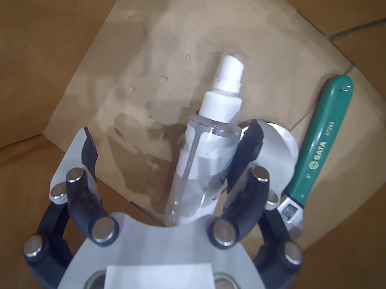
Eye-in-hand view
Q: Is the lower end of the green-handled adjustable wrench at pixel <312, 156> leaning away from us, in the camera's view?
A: Yep
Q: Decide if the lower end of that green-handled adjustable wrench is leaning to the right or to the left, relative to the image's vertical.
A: Left
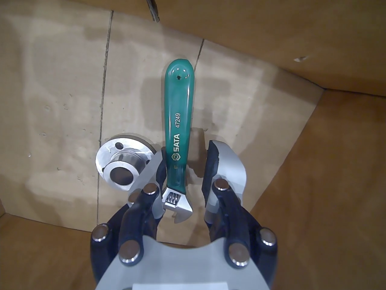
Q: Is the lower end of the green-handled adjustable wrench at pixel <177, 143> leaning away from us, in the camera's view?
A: Yep
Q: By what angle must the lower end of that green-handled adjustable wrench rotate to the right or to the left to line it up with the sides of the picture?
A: Turn it 3 deg right
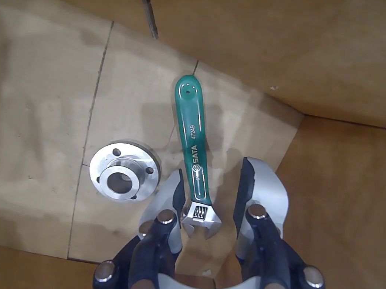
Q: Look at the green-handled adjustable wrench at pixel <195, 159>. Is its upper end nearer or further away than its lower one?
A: Nearer
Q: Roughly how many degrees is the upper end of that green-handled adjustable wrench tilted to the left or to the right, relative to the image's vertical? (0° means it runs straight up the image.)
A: 5 deg left
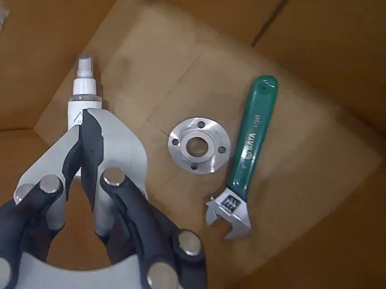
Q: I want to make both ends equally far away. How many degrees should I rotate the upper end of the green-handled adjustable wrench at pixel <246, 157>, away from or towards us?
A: Turn it 8 deg away from us
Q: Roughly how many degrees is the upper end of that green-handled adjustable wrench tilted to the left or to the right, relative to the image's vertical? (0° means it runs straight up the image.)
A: 16 deg right
